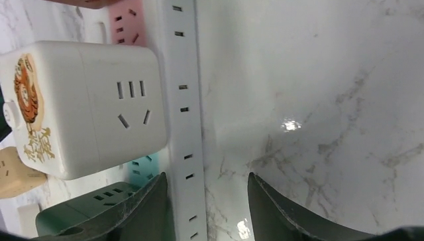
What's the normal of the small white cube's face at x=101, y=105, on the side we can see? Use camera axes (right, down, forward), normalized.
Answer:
(0.79, 0.05, -0.61)
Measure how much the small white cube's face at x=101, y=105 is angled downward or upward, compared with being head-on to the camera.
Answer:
0°
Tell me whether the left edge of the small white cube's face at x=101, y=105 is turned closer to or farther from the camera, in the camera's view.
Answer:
closer to the camera
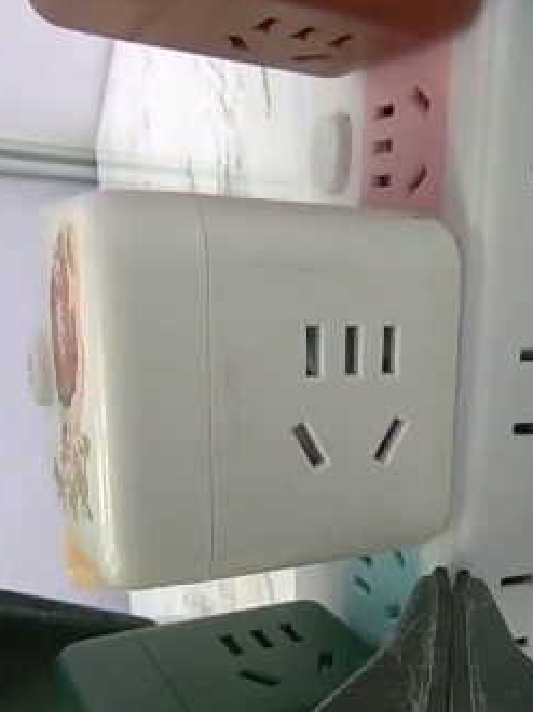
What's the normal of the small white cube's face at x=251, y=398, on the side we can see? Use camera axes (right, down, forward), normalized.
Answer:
(0.35, 0.08, -0.93)
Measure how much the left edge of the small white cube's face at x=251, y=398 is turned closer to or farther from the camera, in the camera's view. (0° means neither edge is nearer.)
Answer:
20° closer to the camera
